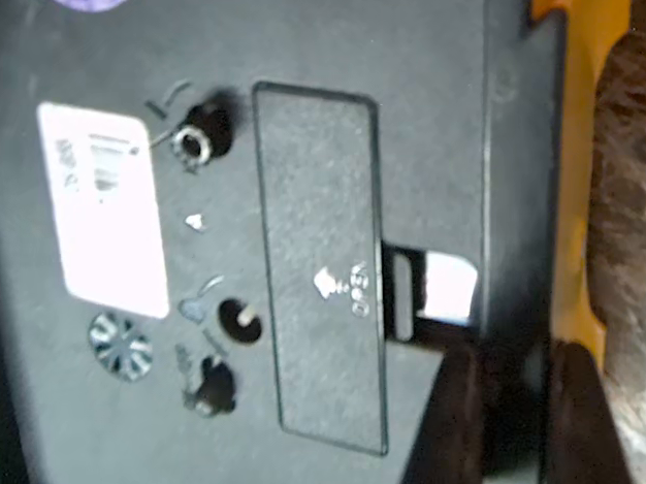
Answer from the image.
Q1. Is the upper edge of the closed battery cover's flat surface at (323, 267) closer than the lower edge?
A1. yes

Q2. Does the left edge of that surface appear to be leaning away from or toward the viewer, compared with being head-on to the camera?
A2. away from the viewer

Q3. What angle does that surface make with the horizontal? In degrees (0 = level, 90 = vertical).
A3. 16 degrees

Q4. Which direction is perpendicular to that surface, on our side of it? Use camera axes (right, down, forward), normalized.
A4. [-0.46, 0.51, -0.72]

